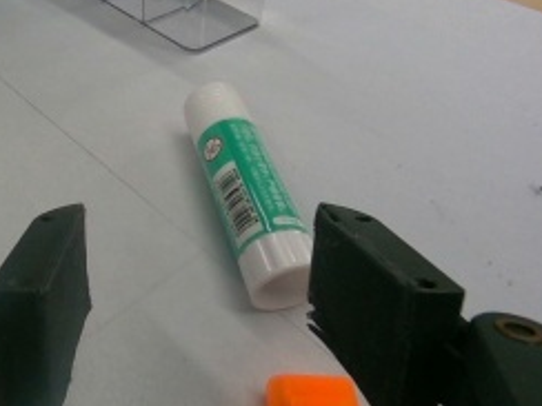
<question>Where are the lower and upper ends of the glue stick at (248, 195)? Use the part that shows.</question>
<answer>(294, 305) and (203, 86)</answer>
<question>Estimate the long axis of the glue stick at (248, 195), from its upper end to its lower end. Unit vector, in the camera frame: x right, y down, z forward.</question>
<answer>(0.33, 0.74, -0.58)</answer>
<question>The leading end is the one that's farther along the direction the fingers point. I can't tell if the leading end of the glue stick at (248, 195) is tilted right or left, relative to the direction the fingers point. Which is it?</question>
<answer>left</answer>
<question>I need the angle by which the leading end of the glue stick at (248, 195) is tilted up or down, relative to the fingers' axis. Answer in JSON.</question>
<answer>{"direction": "up", "degrees": 33}</answer>
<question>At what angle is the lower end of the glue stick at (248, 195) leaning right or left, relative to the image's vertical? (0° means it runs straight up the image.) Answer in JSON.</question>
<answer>{"direction": "right", "degrees": 23}</answer>
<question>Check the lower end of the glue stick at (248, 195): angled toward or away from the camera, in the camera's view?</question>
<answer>toward</answer>
